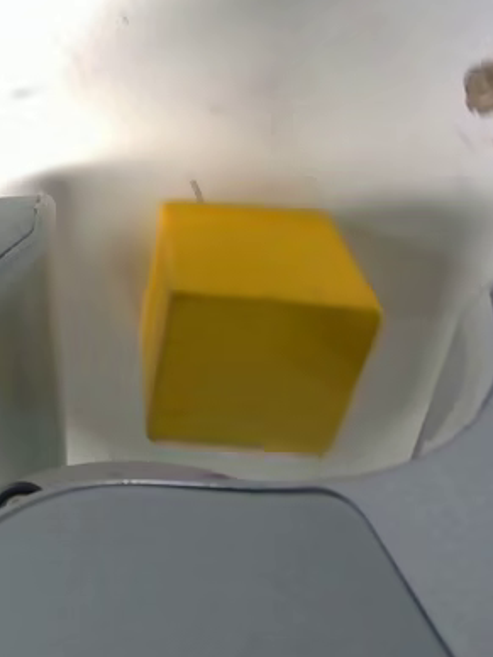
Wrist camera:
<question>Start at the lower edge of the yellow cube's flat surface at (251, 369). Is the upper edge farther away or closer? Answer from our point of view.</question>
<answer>closer</answer>
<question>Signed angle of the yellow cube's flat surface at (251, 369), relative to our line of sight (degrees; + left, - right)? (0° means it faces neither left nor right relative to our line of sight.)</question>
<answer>-11</answer>
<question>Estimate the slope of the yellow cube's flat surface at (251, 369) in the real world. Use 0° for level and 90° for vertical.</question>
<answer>1 degree</answer>
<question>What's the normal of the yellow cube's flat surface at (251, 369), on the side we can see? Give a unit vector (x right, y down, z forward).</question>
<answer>[0.15, 0.59, -0.80]</answer>
